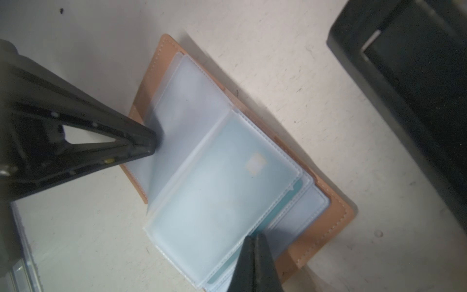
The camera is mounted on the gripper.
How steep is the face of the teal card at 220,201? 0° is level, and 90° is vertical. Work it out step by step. Normal (right, down, forward): (-0.32, -0.01, -0.95)
Up: (-0.37, -0.05, -0.93)
Result: 4°
